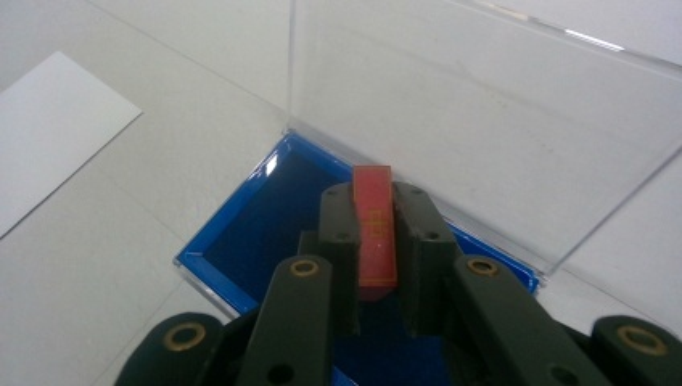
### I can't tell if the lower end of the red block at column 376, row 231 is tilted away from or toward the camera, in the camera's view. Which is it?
Toward the camera.

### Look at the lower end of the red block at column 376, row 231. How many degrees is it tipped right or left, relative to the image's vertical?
Right by 4°.

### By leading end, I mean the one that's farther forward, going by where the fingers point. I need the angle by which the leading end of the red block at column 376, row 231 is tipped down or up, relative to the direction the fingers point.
Up by 47°.

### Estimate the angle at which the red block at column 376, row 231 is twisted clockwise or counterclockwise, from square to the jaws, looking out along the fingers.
Counterclockwise by 2°.

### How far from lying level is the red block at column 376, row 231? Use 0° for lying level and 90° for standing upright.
0°.

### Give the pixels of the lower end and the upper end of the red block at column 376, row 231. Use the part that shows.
column 381, row 299 and column 372, row 165

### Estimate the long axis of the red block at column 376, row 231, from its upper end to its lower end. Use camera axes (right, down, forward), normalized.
(0.02, 0.90, -0.43)

